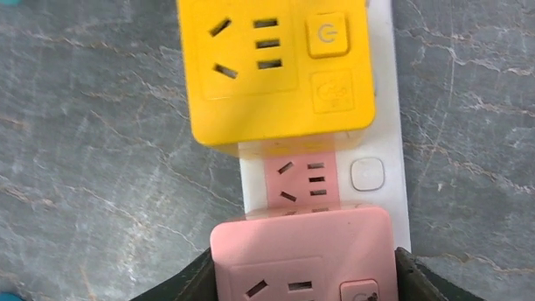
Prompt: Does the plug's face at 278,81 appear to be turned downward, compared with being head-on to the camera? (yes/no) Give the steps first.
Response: Normal (right, down, forward): (-0.16, -0.10, -0.98)
Result: No.

